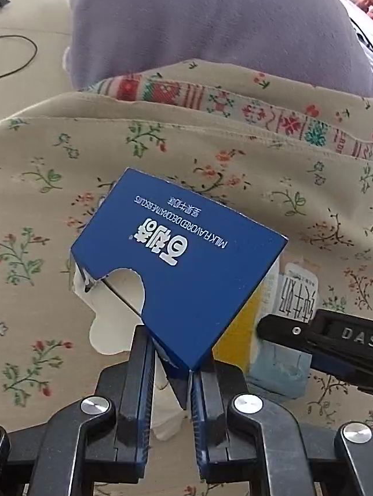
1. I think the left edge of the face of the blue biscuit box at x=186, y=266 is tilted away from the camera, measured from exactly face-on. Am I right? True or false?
true
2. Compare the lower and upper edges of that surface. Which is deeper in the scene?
upper
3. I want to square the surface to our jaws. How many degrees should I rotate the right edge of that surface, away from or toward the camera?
turn it 28 deg away from the camera
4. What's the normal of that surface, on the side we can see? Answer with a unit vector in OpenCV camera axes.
x=-0.42, y=-0.43, z=-0.80
